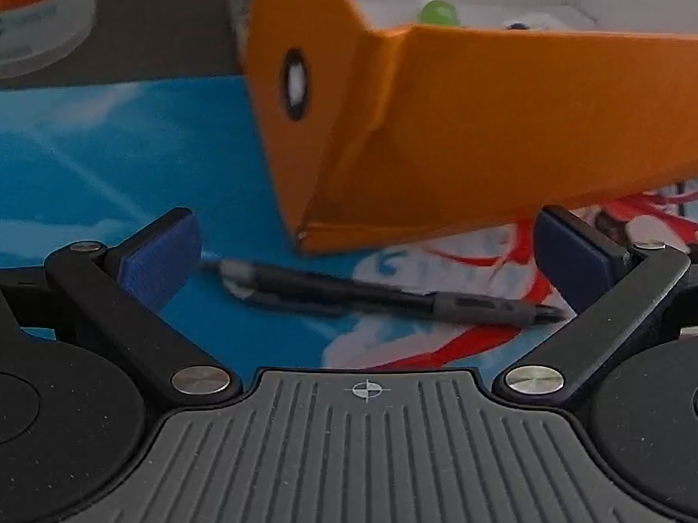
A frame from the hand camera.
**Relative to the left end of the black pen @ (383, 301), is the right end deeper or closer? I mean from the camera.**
deeper

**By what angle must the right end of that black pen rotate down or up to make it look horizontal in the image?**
turn it up by 7 degrees

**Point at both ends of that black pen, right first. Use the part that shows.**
(566, 314) and (200, 272)

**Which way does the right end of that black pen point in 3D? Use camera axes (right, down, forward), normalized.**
[0.98, 0.14, 0.14]

